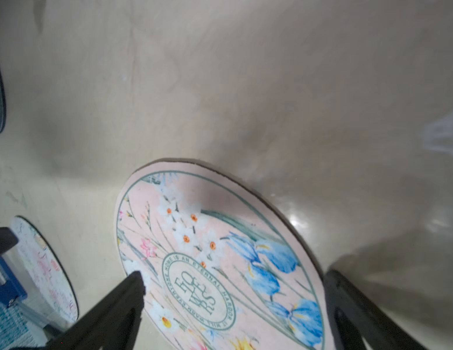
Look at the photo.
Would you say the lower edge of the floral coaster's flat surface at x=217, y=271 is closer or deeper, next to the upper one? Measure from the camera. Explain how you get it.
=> Normal (right, down, forward): x=-0.47, y=0.32, z=-0.82
Result: Deeper.
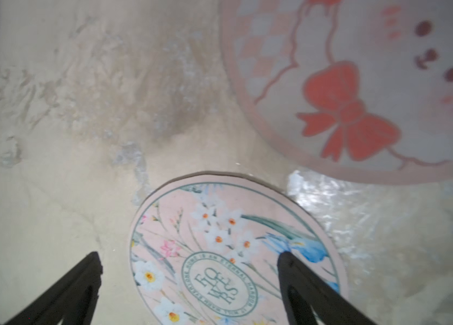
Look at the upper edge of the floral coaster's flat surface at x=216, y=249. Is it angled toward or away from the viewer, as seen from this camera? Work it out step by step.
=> Normal (right, down, forward): x=-0.11, y=0.26, z=-0.96
Result: Toward the viewer.
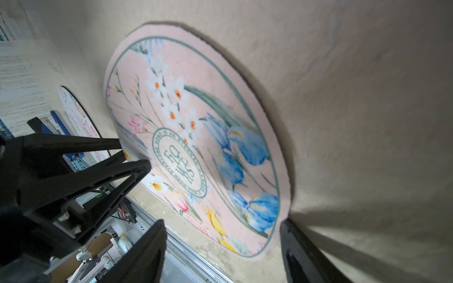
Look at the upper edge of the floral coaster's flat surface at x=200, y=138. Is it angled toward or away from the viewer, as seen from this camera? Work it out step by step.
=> Normal (right, down, forward): x=-0.54, y=0.48, z=-0.69
Result: Toward the viewer.
